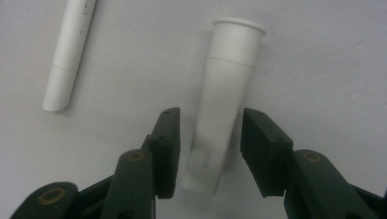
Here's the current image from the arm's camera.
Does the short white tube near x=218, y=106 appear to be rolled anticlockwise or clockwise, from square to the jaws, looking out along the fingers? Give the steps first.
Ends: upper x=238, y=18; lower x=198, y=192
Axis, lower to upper (right, down, forward): [0.20, -0.96, -0.20]
Fingers: [-0.01, -0.31, 0.95]
Result: clockwise
